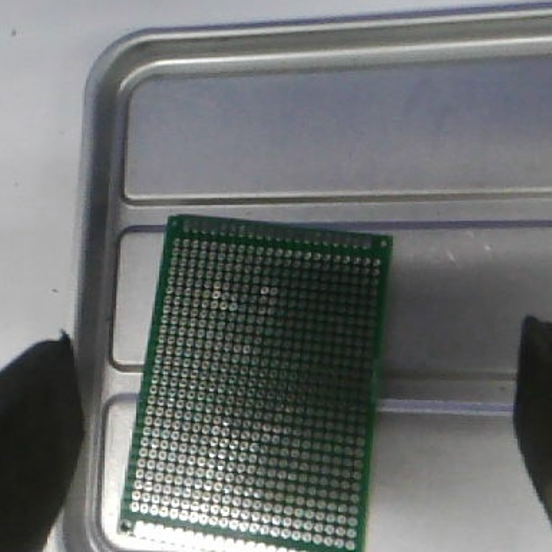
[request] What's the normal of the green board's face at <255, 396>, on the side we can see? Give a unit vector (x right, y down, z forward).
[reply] [-0.19, -0.10, -0.98]
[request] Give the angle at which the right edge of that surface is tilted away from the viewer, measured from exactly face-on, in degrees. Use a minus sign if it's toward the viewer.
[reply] -12
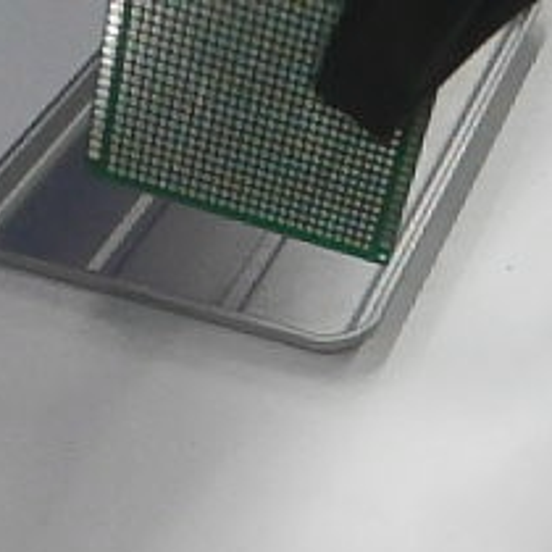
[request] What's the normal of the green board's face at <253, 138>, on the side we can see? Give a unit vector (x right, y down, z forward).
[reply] [-0.19, 0.29, -0.94]
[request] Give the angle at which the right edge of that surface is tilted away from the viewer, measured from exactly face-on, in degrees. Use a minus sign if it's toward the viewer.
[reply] -12
